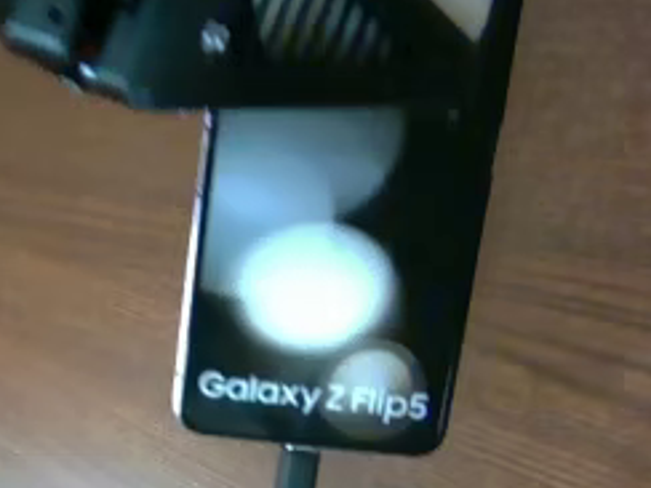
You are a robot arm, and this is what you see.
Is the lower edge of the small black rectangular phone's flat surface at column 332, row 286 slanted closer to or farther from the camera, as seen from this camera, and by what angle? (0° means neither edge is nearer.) 7° farther from the camera.
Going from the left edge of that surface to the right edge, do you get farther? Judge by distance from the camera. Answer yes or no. Yes.
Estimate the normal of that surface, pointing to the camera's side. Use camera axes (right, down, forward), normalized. [0.18, 0.08, -0.98]
